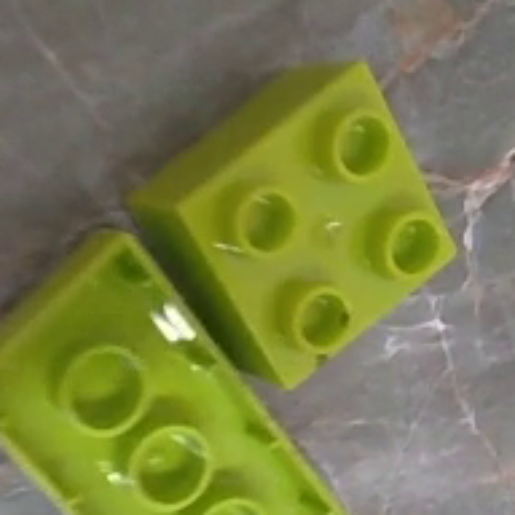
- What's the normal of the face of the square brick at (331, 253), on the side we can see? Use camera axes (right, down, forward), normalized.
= (0.46, 0.09, -0.88)
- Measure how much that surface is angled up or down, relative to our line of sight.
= Down by 6 deg
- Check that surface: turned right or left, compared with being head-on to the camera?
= Right
